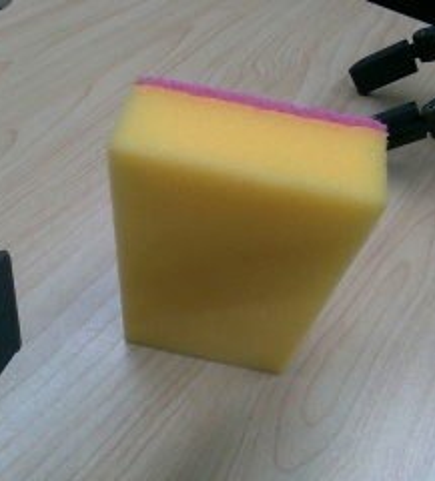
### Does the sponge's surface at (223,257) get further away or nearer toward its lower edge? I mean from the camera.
further away

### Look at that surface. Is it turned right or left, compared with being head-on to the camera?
left

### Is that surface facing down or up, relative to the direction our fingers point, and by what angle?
down by 34°

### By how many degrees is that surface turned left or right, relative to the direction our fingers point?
left by 13°

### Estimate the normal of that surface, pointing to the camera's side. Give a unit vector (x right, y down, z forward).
[-0.15, 0.77, -0.63]

